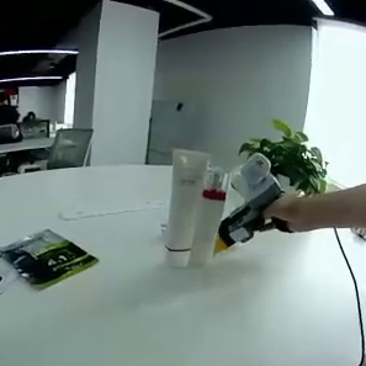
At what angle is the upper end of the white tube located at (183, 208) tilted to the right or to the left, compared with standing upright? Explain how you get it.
Ends: upper (190, 150); lower (174, 266)
Axis, lower to upper (right, down, forward): [0.13, -0.97, -0.20]
Up: [0.16, -0.96, -0.21]
Result: 2 degrees to the left
